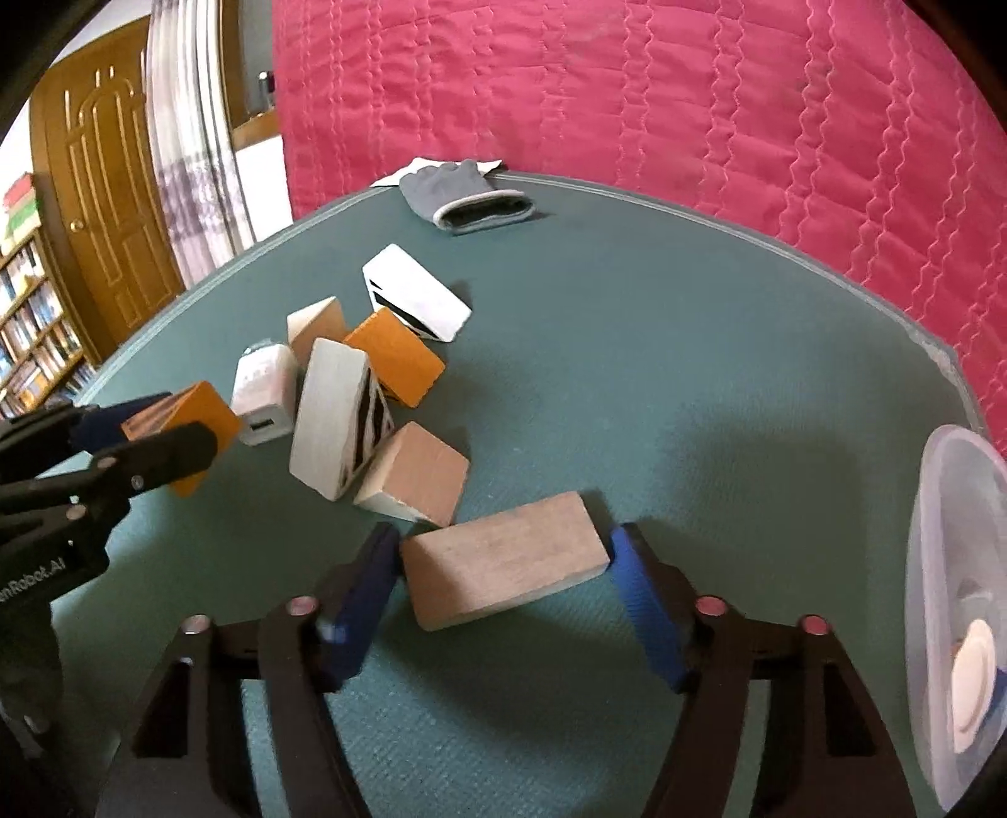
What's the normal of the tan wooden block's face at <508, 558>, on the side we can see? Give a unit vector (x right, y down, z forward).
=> [-0.02, -0.63, -0.78]
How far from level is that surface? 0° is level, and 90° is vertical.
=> 3 degrees
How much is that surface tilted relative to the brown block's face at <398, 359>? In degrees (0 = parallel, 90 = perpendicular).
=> 43 degrees
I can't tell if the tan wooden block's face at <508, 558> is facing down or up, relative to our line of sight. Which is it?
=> Up
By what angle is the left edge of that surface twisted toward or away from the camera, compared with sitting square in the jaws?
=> Away by 1 degree
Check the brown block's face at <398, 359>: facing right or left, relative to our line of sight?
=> Right
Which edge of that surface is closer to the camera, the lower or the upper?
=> Lower
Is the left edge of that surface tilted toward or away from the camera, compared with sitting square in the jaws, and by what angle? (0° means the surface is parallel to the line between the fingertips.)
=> Toward by 37 degrees
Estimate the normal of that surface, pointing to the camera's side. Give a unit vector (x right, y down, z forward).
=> [0.60, -0.24, -0.76]
